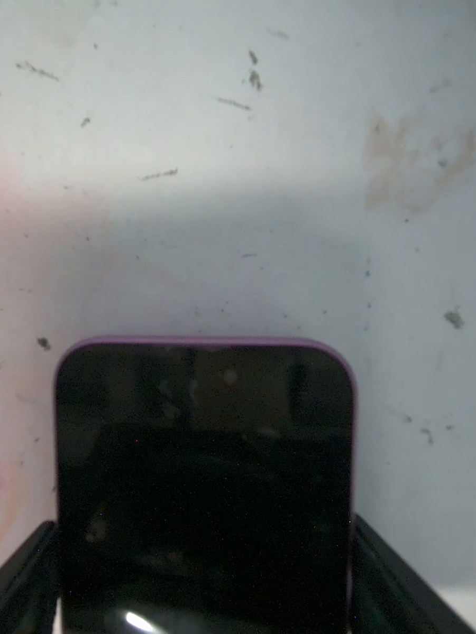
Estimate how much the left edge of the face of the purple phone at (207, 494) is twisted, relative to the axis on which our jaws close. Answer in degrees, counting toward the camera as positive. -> -4
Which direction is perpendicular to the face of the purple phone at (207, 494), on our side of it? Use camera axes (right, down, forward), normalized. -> x=0.06, y=0.02, z=-1.00
